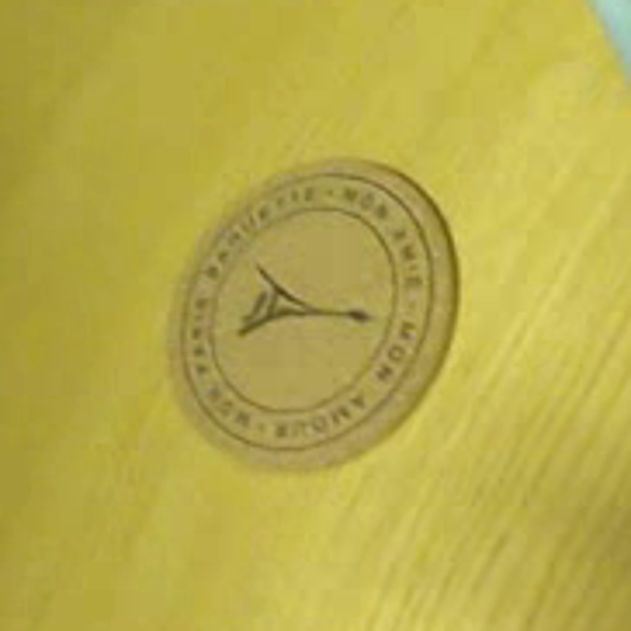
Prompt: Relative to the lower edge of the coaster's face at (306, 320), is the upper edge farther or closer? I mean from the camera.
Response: farther

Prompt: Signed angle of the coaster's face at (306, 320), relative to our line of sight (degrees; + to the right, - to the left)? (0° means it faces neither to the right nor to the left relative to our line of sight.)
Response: -37

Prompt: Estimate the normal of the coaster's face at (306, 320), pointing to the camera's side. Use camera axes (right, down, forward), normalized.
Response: x=-0.56, y=-0.33, z=-0.76

